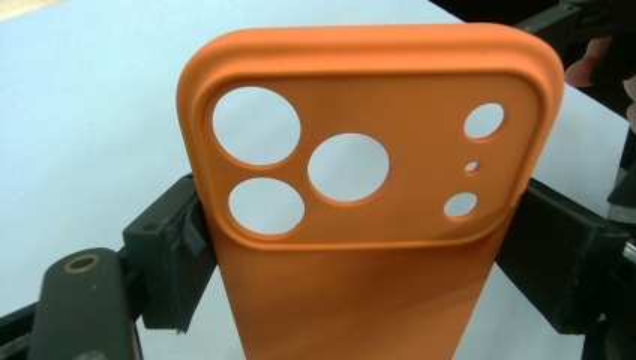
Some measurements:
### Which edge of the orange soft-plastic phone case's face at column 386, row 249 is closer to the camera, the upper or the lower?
The upper edge

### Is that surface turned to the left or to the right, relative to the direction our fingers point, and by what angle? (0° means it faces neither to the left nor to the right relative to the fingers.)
0 degrees

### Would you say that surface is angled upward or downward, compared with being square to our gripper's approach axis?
Downward

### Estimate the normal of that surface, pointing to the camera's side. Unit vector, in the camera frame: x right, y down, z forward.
(0.00, 0.51, -0.86)

